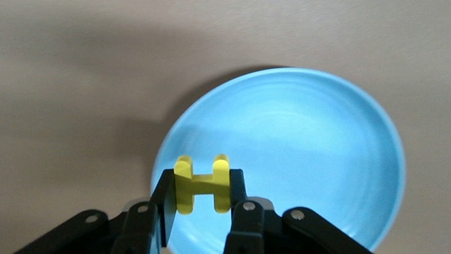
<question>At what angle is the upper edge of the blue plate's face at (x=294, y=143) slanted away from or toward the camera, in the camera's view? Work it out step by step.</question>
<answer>Normal (right, down, forward): (0.06, 0.37, -0.93)
Result: Toward the camera by 26 deg.</answer>
